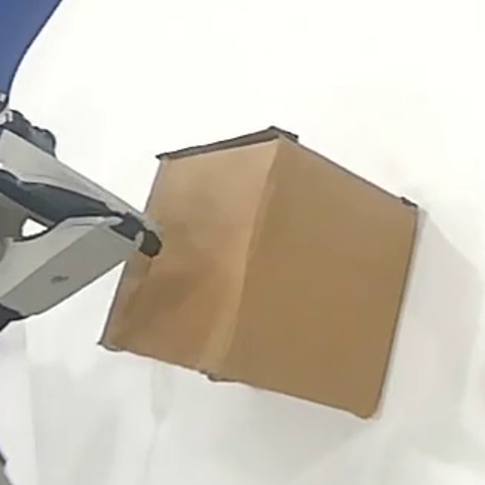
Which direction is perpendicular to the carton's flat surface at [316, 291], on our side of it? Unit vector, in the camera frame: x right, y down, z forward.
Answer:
x=0.58, y=0.03, z=-0.81
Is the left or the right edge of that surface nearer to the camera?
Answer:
left
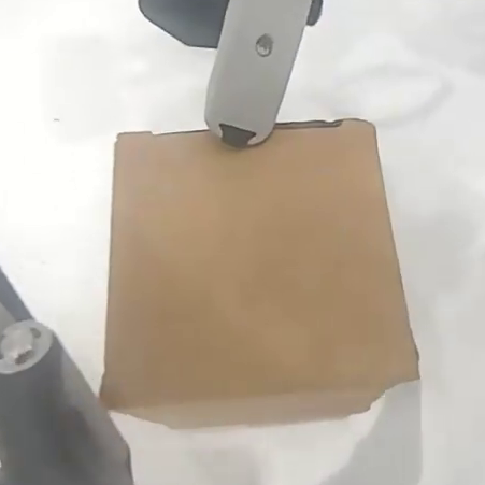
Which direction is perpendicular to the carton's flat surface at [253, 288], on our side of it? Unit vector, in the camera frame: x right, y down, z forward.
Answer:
x=-0.07, y=-0.36, z=-0.93
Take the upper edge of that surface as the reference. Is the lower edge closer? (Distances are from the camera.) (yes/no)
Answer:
yes
